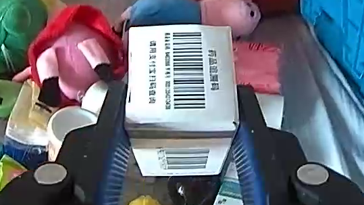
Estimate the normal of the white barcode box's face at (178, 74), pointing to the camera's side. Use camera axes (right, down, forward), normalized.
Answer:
x=-0.03, y=-0.46, z=-0.89
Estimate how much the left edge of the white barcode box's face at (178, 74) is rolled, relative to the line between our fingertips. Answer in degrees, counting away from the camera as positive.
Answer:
3
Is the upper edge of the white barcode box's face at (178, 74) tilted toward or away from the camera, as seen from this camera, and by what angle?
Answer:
away by 31°
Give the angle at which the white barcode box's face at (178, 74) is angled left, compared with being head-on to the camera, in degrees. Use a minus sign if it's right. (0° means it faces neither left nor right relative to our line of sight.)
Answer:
3
